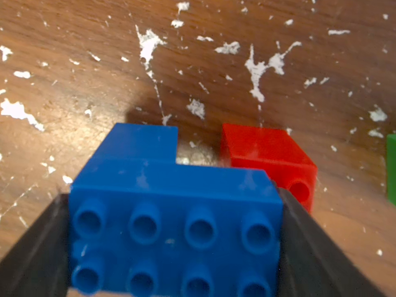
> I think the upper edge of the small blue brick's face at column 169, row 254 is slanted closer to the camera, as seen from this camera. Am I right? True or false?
True
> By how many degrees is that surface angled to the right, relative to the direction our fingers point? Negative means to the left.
-5
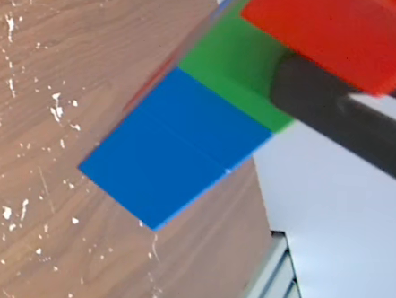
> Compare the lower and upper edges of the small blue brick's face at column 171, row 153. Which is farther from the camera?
Lower
